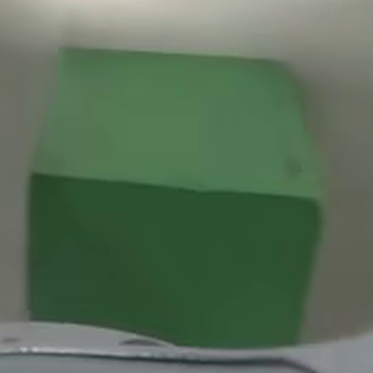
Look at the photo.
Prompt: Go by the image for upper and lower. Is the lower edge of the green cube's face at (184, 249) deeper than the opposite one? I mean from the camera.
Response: yep

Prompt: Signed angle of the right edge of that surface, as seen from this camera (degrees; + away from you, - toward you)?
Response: 5

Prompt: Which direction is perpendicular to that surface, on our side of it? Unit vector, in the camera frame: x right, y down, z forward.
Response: [0.08, 0.53, -0.85]

